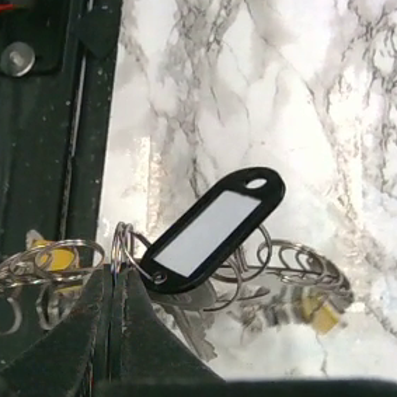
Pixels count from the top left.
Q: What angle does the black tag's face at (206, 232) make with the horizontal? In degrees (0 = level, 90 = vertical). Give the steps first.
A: Normal (right, down, forward): (-0.18, -0.69, -0.70)
Up: (-0.13, -0.25, -0.96)
Result: 29 deg
